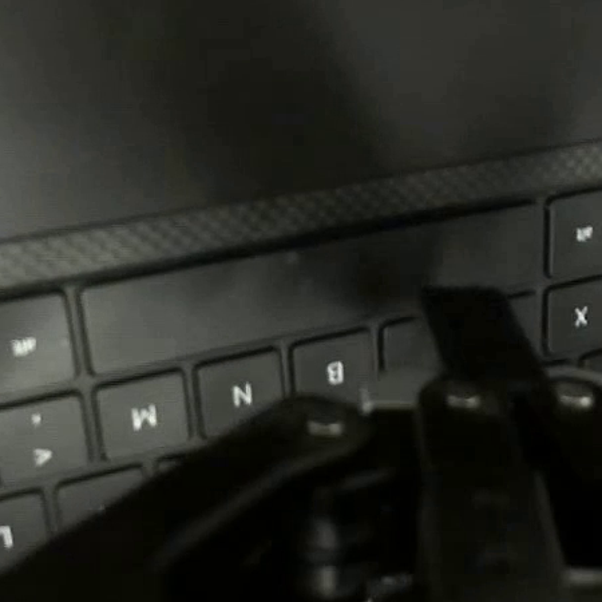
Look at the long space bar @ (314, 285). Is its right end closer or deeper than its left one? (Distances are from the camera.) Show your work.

Ends: right (545, 233); left (87, 337)
Axis, left to right (right, down, forward): [0.93, -0.22, 0.29]
Result: deeper

